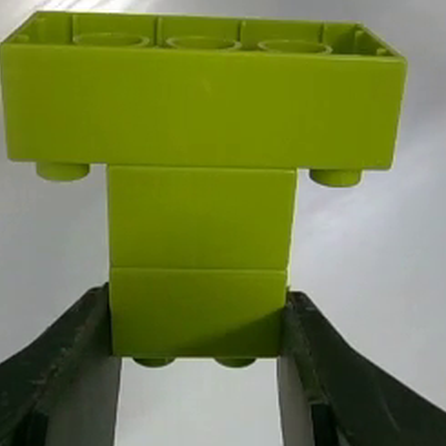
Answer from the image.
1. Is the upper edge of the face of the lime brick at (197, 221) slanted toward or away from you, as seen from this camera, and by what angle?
29° toward
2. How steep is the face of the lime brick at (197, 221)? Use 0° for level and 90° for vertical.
19°
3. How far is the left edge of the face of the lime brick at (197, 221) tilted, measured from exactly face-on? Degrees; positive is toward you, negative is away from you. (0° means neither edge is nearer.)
2
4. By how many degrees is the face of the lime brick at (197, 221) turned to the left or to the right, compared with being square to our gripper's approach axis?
4° right
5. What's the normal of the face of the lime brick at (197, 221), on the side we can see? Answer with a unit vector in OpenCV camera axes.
(0.06, 0.48, -0.88)
